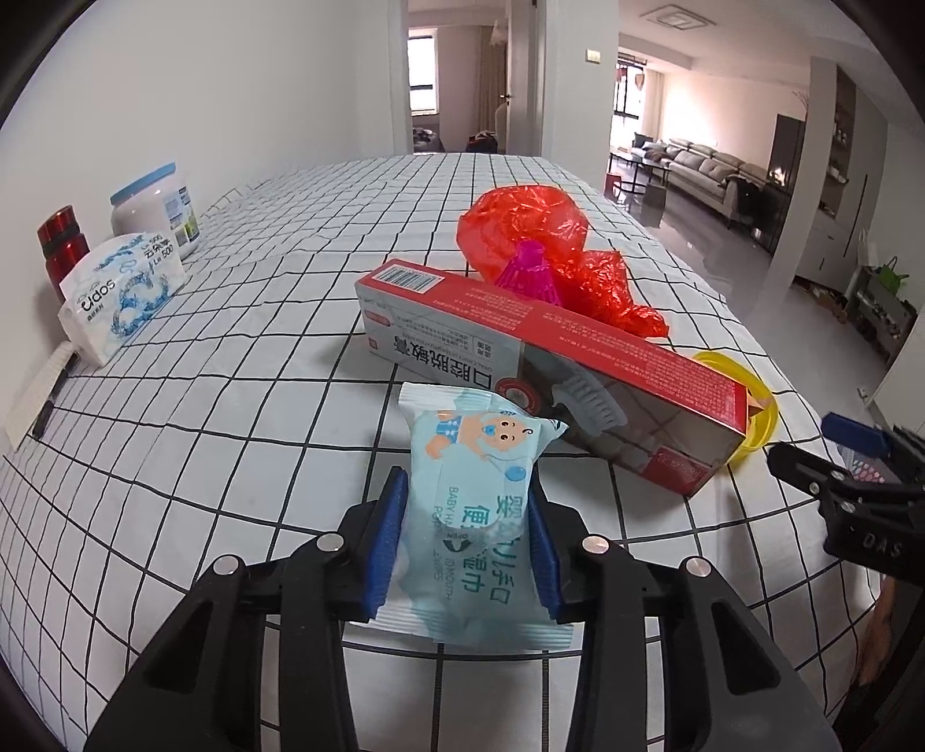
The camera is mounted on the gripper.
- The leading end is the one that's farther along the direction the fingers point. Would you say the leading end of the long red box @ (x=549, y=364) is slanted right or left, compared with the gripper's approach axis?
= Left.
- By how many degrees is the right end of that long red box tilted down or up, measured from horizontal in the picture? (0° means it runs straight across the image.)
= 24° down.
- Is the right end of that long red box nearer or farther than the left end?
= Nearer.
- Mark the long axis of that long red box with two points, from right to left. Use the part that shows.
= (x=735, y=455) and (x=355, y=285)
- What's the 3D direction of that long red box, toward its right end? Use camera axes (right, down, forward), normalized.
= [0.84, 0.40, -0.38]
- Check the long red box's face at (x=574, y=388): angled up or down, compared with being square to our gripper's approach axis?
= Down.
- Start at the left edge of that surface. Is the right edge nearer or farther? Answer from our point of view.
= Nearer.
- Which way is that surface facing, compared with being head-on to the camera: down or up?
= Down.
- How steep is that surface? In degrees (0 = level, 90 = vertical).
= 90°.
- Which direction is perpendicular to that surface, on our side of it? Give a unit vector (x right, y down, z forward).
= [-0.54, 0.58, -0.61]
